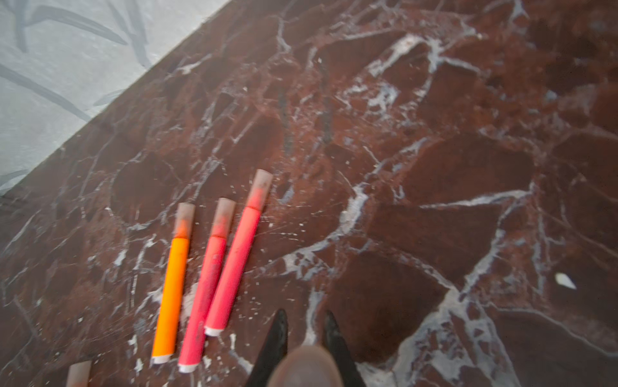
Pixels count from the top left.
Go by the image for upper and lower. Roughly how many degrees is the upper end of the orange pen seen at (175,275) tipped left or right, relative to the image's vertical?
9° right.
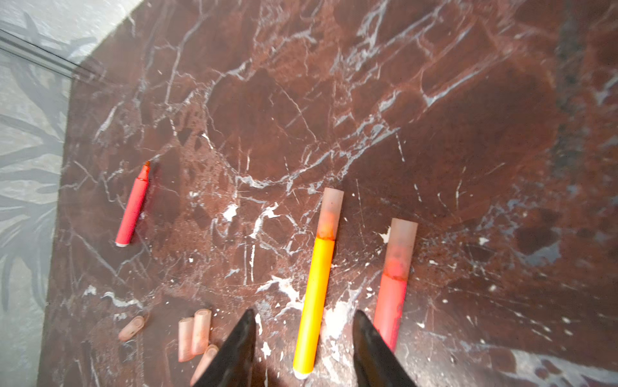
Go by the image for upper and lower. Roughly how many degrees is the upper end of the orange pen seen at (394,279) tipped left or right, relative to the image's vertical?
11° right.
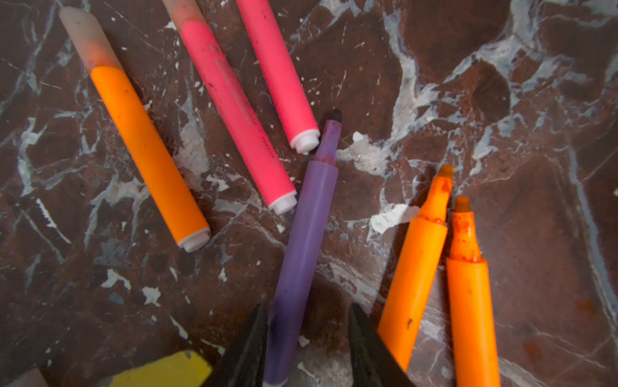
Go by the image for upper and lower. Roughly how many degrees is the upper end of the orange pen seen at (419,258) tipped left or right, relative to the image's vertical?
17° right.
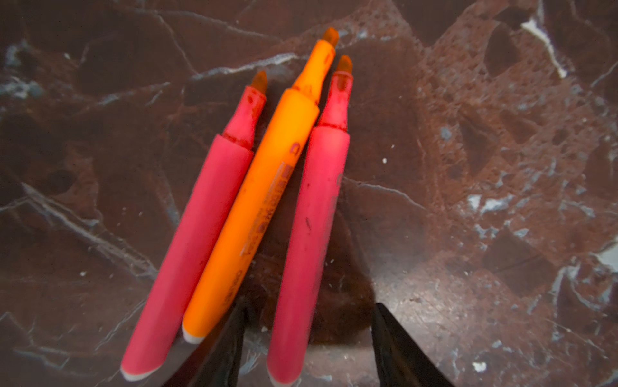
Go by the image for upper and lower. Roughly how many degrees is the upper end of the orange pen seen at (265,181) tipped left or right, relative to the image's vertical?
24° right.
